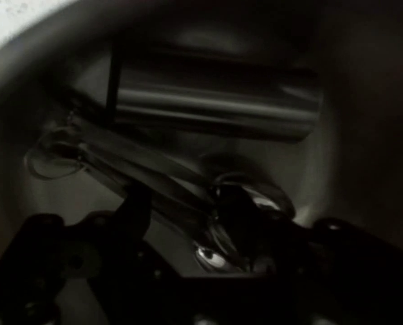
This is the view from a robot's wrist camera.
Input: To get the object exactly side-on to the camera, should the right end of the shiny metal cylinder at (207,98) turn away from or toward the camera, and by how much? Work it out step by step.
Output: Ends: right (319,111); left (110,87)
Axis, left to right (right, down, forward): x=0.96, y=0.11, z=0.26
Result: turn it 16° toward the camera
